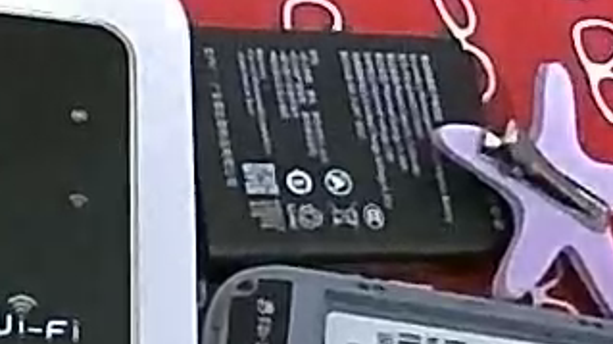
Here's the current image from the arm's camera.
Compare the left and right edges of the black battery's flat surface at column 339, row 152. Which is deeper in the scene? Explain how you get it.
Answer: Normal (right, down, forward): (0.28, -0.52, -0.81)
Result: The right edge
